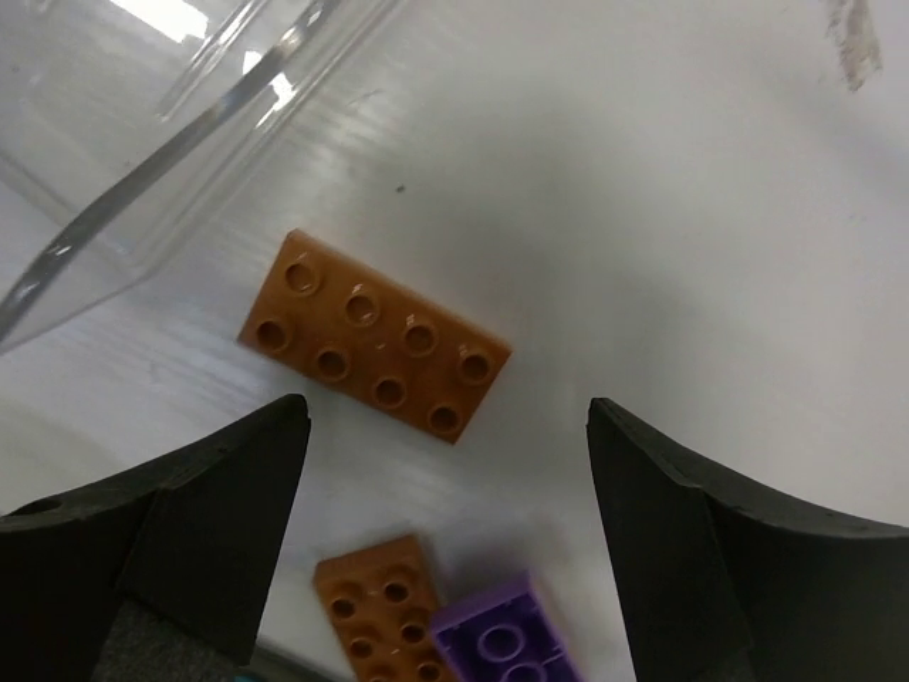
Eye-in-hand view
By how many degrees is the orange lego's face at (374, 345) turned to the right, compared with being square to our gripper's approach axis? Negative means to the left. 7
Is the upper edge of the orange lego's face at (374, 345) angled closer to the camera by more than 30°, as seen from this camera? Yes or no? no
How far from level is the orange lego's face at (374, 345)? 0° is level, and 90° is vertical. 4°
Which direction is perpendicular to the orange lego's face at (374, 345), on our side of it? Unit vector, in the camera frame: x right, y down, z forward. (0.07, 0.23, -0.97)
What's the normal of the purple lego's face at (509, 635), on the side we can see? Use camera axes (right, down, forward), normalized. (0.04, 0.28, -0.96)
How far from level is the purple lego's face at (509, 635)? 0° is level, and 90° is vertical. 2°
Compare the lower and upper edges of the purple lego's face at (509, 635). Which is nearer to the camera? upper
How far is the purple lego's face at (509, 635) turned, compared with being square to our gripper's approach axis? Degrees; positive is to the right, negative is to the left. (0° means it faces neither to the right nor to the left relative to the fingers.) 5
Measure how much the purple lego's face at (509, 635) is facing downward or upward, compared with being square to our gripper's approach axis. 34° up
